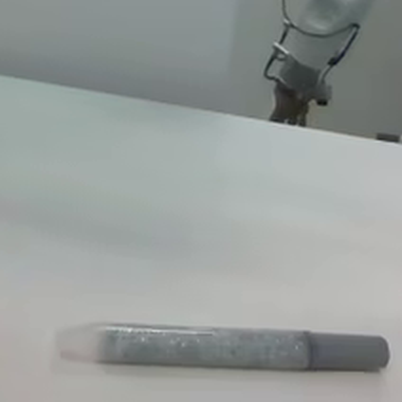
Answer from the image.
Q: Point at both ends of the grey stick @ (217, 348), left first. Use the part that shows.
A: (55, 342) and (390, 354)
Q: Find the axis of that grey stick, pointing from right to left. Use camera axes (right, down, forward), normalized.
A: x=-0.95, y=-0.01, z=-0.32
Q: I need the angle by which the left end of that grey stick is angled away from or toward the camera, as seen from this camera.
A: toward by 20 degrees
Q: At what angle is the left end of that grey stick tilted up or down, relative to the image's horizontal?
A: up by 2 degrees
